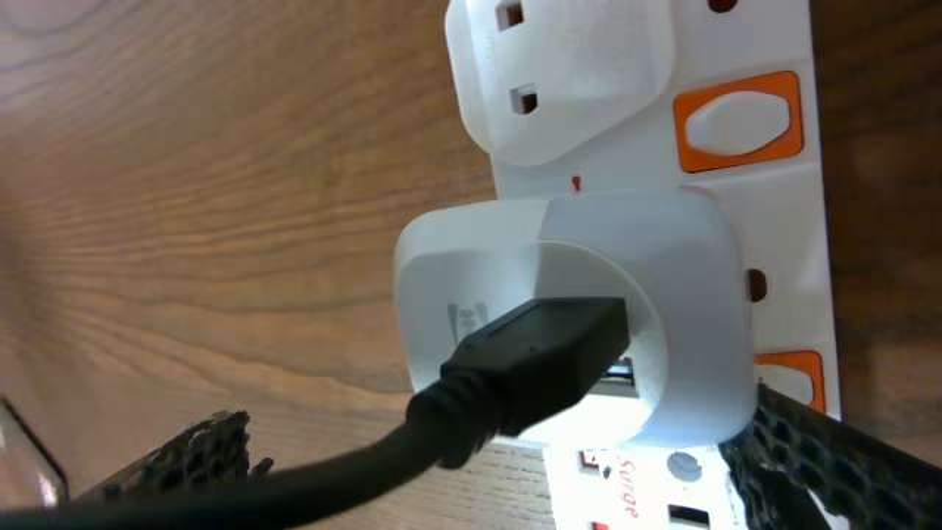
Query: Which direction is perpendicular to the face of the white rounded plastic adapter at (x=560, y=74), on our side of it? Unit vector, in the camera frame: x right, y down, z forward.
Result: [-0.49, 0.23, -0.84]
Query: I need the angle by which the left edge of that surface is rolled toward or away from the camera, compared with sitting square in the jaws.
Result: away by 29°
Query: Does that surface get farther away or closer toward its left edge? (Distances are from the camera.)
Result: farther away
